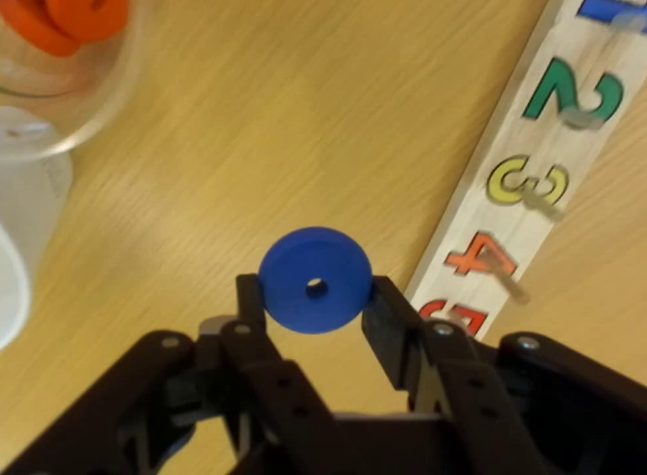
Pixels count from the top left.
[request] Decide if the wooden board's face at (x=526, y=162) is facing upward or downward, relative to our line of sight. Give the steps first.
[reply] Normal (right, down, forward): [0.16, 0.48, -0.86]
Result: Down
